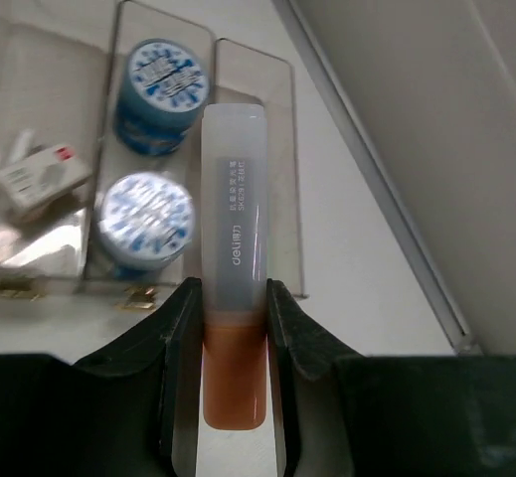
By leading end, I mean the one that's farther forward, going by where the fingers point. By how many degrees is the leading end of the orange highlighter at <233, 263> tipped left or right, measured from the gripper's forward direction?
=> 0°
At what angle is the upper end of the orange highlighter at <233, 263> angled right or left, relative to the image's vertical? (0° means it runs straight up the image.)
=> 0°
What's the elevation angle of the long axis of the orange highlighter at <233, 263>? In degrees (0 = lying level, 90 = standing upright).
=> 12°
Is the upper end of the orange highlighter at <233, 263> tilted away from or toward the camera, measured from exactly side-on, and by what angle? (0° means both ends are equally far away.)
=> 1° away
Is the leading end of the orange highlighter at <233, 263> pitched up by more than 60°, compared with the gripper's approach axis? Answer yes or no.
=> No
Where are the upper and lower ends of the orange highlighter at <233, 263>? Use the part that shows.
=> <232, 103> and <235, 430>
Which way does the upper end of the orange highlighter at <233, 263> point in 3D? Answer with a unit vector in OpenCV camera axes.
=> (-0.01, -1.00, 0.07)
